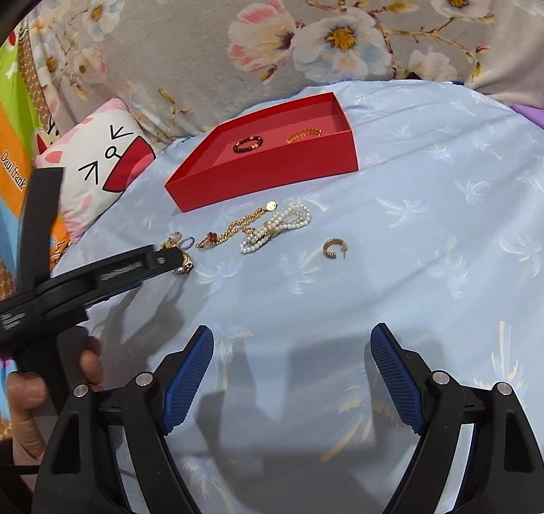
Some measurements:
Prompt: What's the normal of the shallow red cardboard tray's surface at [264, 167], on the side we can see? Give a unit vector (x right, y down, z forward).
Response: x=-0.12, y=0.76, z=-0.64

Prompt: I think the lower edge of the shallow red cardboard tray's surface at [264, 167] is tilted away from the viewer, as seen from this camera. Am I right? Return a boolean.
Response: true

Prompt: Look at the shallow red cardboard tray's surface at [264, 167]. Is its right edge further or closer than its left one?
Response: closer

